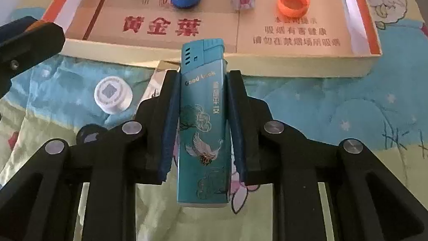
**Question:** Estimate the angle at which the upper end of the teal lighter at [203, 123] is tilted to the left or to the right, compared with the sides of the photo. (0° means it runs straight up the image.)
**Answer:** To the right by 1°.

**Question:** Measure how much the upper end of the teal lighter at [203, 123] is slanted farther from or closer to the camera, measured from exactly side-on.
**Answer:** Farther from the camera by 9°.

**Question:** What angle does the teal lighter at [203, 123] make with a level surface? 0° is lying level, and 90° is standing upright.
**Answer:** 9°.

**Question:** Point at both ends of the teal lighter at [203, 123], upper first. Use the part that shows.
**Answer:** [204, 38] and [202, 206]

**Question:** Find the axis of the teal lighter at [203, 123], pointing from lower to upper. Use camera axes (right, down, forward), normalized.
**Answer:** (0.00, -0.99, 0.16)

